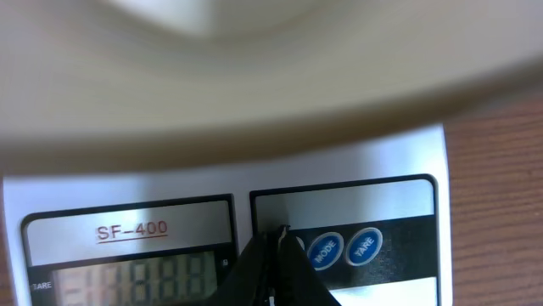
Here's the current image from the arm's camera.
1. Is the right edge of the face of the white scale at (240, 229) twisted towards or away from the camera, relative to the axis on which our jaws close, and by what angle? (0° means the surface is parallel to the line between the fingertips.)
Away by 5 degrees
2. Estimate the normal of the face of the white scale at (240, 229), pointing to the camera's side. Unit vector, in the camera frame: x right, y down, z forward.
x=0.08, y=0.04, z=-1.00
